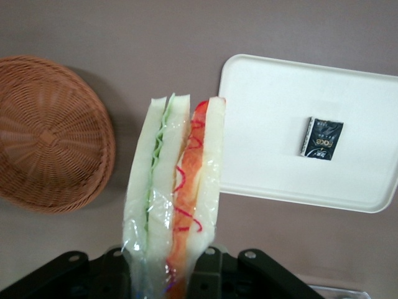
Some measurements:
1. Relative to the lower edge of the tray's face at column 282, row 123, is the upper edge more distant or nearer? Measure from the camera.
Nearer
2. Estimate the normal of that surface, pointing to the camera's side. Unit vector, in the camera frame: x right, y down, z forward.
x=-0.05, y=0.26, z=-0.96
